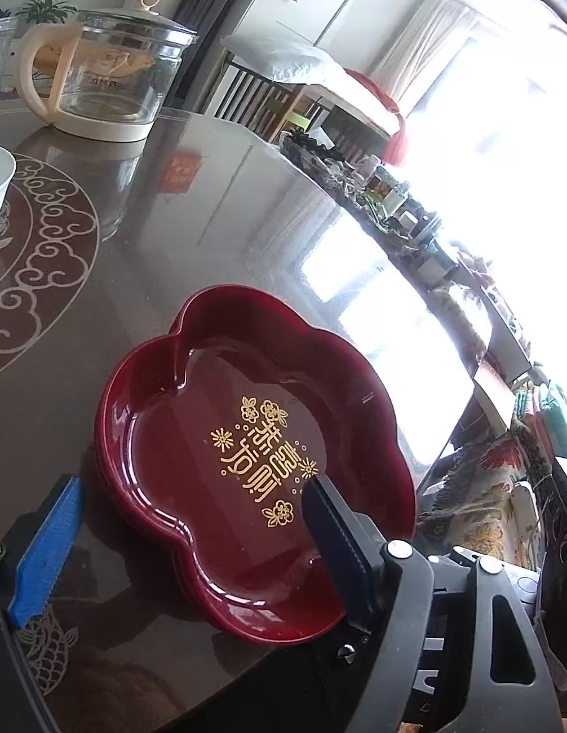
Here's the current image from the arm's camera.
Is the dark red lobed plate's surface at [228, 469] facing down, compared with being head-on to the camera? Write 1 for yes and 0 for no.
0
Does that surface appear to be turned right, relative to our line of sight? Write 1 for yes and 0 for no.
1
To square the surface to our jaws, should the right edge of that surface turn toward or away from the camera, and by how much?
Turn it 20 deg toward the camera
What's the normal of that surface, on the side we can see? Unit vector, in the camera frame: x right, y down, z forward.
x=0.55, y=-0.49, z=-0.68
